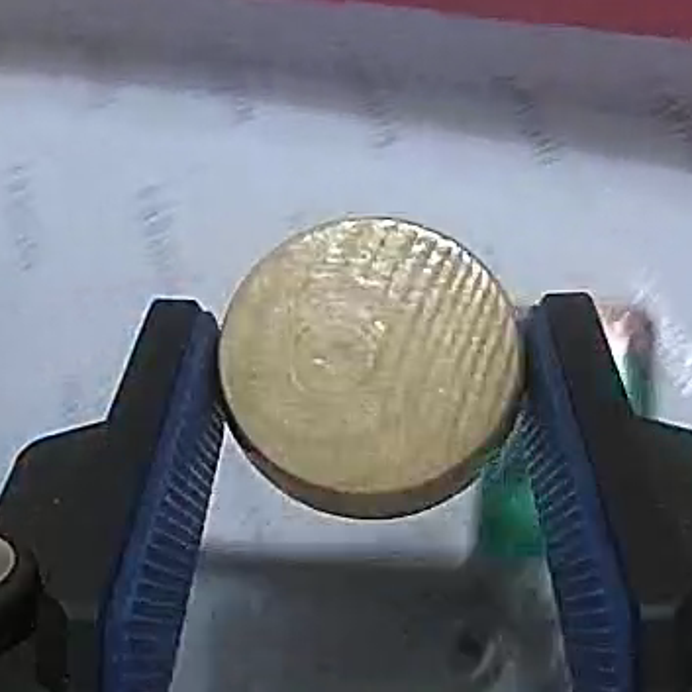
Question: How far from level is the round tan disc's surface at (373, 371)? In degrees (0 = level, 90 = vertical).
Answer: 15 deg

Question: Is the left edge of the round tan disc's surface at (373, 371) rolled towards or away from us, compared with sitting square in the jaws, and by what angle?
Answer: away from us by 3 deg

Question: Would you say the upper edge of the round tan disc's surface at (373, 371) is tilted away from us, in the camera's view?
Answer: yep

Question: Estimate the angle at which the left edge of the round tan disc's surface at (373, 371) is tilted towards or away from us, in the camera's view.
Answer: away from us by 3 deg

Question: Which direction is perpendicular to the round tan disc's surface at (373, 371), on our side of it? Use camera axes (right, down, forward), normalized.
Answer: x=-0.08, y=-0.34, z=-0.94

